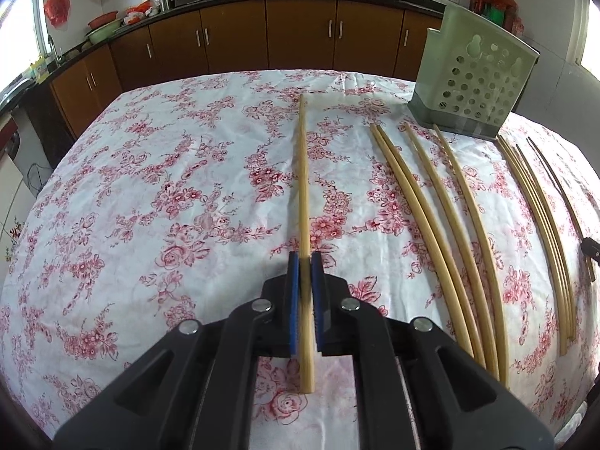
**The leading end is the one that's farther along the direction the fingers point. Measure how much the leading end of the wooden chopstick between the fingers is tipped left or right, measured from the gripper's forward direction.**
left by 1 degree

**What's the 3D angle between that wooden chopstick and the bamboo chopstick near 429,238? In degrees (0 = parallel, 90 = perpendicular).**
7 degrees

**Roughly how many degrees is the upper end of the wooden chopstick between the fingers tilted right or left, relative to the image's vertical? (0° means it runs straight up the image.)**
left by 1 degree

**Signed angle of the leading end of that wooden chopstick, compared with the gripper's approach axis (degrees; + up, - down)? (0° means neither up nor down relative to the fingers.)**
37

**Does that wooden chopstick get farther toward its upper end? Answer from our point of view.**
yep

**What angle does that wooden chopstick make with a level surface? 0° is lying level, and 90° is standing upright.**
0 degrees

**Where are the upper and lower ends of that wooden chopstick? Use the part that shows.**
301,94 and 307,393

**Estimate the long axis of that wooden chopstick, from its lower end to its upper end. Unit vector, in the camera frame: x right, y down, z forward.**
(-0.01, -0.84, 0.54)

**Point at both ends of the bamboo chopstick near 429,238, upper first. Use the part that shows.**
370,124 and 467,358

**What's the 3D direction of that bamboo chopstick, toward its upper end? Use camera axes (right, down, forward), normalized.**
(-0.13, -0.84, 0.52)

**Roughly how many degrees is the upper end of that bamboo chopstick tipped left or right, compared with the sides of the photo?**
left by 22 degrees

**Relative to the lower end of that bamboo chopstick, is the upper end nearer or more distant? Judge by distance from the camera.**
more distant

